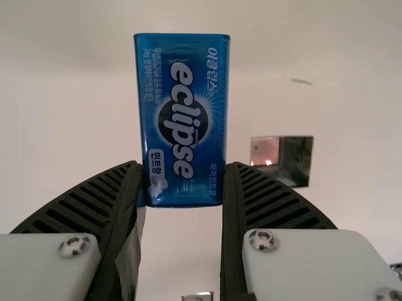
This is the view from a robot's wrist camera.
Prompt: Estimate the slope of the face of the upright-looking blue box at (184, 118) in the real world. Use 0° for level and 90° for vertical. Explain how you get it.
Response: Normal (right, down, forward): [0.05, 0.27, -0.96]
Up: [0.15, 0.25, -0.96]
Result: 6 degrees.

